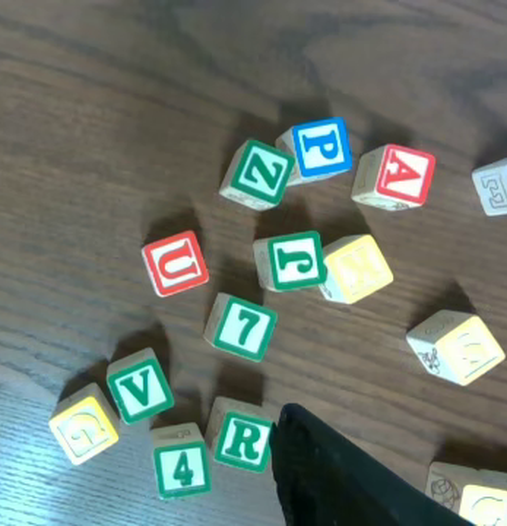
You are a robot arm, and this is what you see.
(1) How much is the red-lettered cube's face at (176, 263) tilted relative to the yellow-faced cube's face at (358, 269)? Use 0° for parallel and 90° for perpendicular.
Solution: 1 degree.
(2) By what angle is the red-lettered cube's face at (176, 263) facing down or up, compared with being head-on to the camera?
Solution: 0 degrees.
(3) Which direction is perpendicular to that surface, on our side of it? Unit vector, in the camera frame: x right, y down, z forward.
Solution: [0.26, 0.00, -0.97]
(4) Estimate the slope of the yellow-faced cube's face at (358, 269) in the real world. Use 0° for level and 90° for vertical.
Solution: 1 degree.
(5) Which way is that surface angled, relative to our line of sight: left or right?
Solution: Right.
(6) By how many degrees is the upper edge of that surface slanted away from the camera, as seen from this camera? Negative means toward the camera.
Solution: -1
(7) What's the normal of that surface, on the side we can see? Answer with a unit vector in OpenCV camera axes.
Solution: [0.25, 0.01, -0.97]
